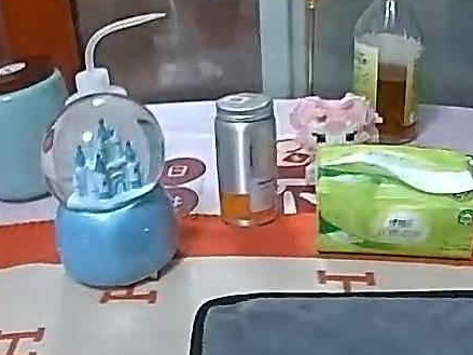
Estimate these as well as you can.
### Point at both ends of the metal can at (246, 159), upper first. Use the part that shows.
(240, 93) and (252, 226)

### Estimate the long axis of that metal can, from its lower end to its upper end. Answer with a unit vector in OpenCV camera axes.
x=-0.10, y=-0.93, z=-0.35

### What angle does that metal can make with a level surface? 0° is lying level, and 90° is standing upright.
82 degrees

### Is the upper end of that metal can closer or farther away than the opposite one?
Closer

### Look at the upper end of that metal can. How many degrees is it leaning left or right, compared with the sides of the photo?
5 degrees left

